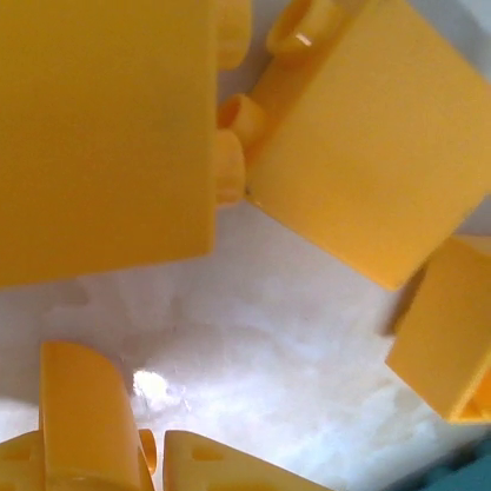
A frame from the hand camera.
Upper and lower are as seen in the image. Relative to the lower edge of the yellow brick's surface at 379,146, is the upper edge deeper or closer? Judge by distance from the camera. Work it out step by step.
Normal (right, down, forward): x=0.37, y=0.43, z=-0.82
Result: Closer
